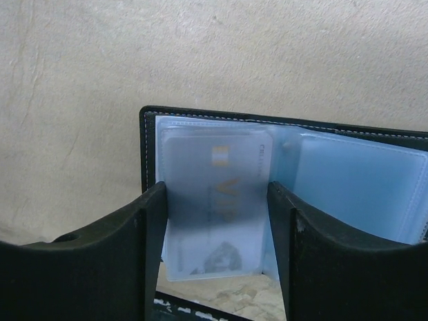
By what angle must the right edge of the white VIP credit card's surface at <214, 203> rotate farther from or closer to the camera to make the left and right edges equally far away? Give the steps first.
Normal (right, down, forward): [0.11, 0.38, -0.92]
Result: turn it 8 degrees closer to the camera
